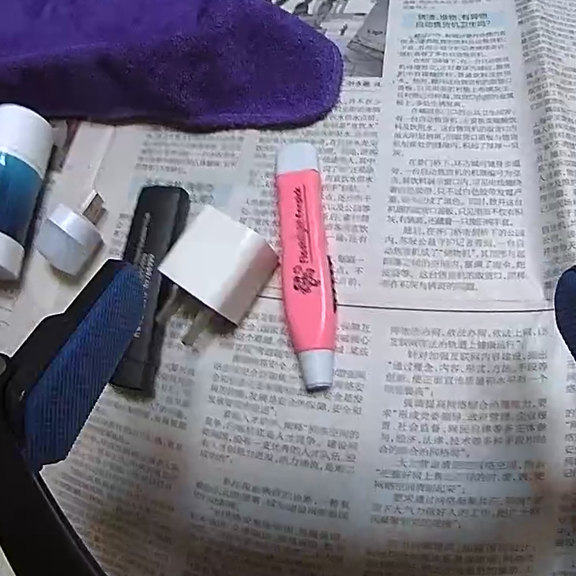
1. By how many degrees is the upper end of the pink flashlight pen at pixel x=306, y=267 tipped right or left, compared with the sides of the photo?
6° left
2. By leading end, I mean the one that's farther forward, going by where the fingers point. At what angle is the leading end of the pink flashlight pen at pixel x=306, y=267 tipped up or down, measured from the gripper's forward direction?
41° up
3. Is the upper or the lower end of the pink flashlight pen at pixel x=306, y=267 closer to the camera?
the lower end
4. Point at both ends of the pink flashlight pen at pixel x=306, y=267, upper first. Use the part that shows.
x=294, y=142 and x=319, y=390
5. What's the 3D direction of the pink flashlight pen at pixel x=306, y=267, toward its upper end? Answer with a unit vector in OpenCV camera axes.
x=-0.08, y=-0.96, z=0.27
